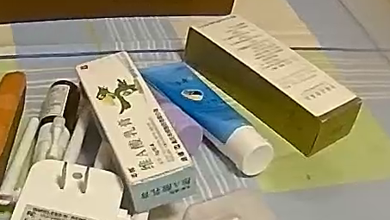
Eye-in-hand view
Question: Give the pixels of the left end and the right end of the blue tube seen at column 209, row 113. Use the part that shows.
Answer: column 152, row 58 and column 264, row 169

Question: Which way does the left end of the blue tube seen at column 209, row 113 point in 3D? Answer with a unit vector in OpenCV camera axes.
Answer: x=-0.45, y=-0.46, z=0.76

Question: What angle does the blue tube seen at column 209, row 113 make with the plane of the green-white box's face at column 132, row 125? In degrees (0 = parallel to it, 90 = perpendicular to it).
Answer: 7°

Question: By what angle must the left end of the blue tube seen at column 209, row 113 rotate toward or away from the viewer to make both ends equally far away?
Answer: Turn it toward the viewer by 50°

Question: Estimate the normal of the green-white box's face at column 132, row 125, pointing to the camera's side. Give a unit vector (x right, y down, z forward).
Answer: x=-0.06, y=-0.76, z=-0.65

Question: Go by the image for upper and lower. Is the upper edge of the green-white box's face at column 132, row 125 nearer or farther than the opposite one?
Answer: Farther

